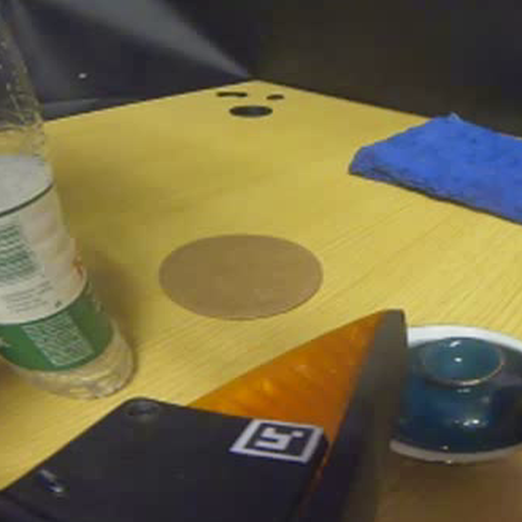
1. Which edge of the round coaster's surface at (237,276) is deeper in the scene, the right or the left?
The left edge
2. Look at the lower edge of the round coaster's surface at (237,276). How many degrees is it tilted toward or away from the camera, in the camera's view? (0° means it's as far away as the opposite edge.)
Toward the camera by 51 degrees
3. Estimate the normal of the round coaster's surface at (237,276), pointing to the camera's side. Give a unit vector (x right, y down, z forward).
[-0.10, -0.80, -0.60]
